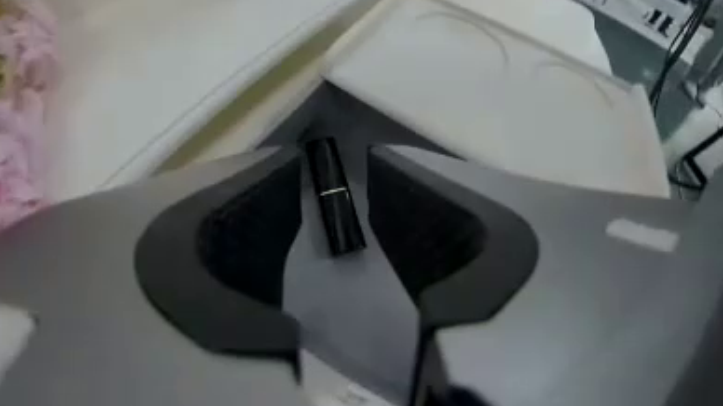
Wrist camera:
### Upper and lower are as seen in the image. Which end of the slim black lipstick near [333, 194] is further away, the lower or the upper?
Upper.

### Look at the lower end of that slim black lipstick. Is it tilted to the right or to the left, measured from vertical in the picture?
Right.

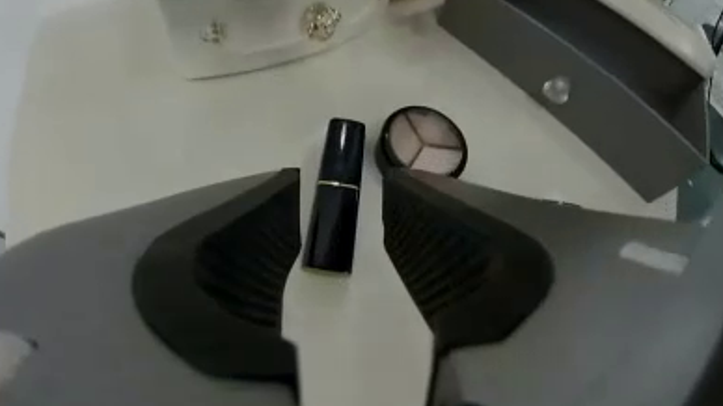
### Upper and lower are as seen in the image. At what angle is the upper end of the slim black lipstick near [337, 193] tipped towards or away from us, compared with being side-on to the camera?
9 deg away.

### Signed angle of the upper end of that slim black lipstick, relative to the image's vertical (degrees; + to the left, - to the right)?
-8

